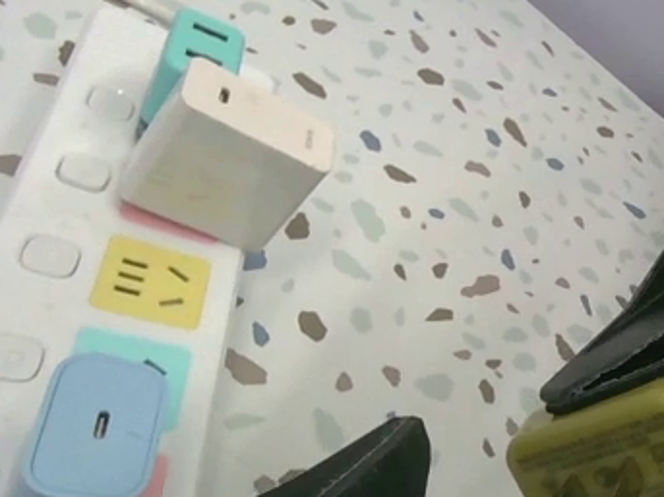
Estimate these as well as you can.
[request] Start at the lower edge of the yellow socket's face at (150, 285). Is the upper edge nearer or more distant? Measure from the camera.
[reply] More distant
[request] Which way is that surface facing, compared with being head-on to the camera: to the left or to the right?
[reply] To the right
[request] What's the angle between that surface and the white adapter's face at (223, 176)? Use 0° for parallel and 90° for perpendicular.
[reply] 89°
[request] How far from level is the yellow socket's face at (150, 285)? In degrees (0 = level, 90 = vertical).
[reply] 1°
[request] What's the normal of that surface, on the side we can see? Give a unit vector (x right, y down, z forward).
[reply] x=0.38, y=-0.59, z=-0.71
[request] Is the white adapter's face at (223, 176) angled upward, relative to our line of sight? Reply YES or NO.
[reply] NO
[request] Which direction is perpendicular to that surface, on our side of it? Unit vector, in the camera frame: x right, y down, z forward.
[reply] x=-0.08, y=0.73, z=-0.68
